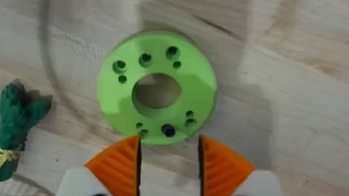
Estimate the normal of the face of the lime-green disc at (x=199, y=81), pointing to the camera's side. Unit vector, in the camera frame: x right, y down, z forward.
x=0.03, y=0.41, z=-0.91
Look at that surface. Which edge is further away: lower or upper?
lower
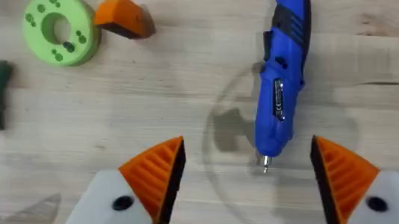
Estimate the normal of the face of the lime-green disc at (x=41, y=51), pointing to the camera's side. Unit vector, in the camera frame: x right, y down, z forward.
x=-0.19, y=0.08, z=-0.98
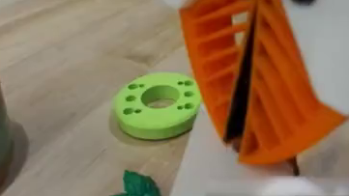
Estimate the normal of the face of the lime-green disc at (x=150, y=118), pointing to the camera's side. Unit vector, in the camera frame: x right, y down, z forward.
x=-0.09, y=-0.74, z=-0.66
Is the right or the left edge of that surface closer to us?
right
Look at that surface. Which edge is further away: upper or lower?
upper
